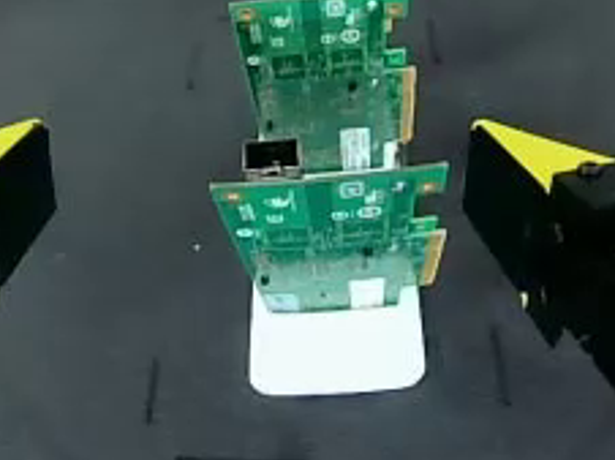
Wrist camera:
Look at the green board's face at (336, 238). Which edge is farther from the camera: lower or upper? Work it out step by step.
Normal (right, down, forward): [0.03, 0.89, -0.45]
Result: The lower edge.
